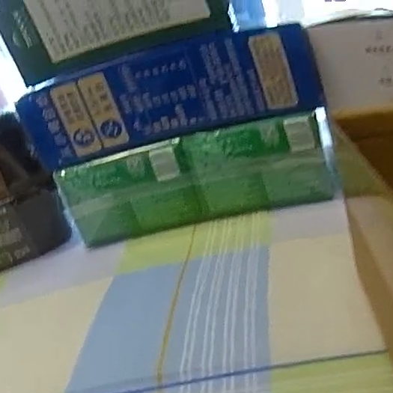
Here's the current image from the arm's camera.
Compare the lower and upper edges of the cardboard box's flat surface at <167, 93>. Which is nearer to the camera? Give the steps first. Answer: Normal (right, down, forward): x=-0.07, y=0.35, z=-0.94
Result: The upper edge.
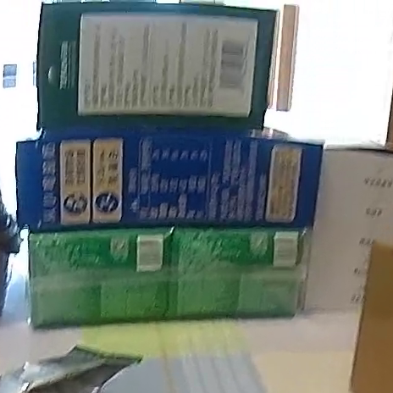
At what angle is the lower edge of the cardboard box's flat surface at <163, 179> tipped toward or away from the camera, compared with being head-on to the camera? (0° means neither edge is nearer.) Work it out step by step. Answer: Normal (right, down, forward): x=0.19, y=0.18, z=-0.97
Result: 9° away from the camera.
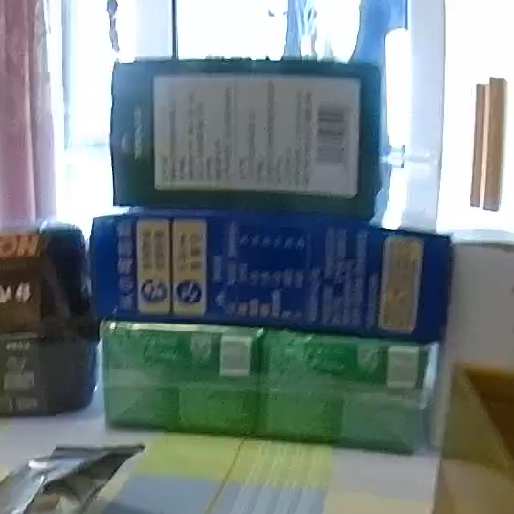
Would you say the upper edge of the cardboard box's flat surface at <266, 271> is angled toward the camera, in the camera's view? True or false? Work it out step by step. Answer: Normal (right, down, forward): x=-0.12, y=0.12, z=-0.99
Result: True.
